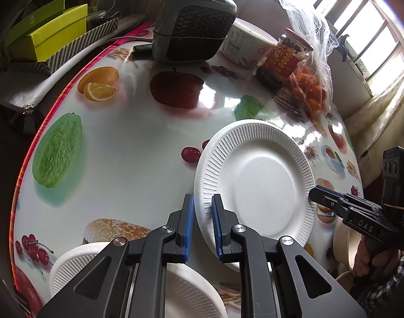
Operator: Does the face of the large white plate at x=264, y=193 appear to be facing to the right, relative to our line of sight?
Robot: Yes.
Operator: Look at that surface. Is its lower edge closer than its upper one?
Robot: Yes.
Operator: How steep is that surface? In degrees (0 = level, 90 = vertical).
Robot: 2 deg.
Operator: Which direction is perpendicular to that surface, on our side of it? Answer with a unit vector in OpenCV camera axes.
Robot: (0.32, -0.37, -0.87)
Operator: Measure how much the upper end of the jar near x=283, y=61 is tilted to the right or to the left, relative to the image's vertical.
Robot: 39 deg right.
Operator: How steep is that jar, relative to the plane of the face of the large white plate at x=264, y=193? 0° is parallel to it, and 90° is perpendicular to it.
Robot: 89 deg.
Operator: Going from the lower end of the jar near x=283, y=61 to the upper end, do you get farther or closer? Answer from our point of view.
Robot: Closer.
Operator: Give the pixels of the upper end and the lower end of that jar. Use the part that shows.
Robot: x=302, y=37 and x=263, y=85
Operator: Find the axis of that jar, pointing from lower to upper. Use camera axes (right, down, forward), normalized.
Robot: (0.31, -0.38, -0.87)
